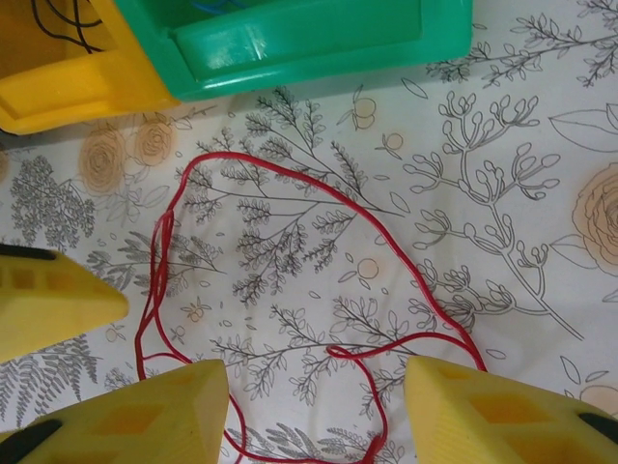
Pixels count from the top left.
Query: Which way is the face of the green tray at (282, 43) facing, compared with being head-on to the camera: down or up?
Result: down
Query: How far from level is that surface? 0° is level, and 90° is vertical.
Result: 40 degrees
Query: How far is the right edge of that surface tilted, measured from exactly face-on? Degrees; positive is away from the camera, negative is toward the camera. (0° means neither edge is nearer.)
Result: -18
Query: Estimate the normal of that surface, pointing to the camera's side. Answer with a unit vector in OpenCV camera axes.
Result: x=-0.25, y=0.64, z=-0.73
